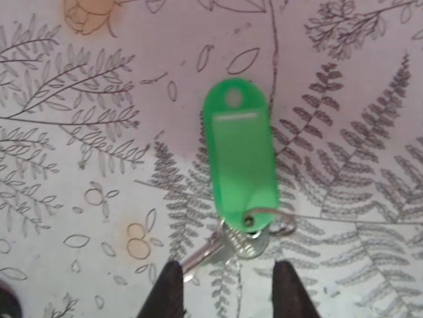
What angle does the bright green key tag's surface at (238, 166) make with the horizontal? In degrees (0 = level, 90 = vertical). 3°
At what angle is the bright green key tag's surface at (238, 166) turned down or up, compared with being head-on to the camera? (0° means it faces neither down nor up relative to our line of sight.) down by 19°
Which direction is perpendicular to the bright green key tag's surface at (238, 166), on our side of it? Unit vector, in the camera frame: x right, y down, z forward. (-0.15, 0.31, -0.94)
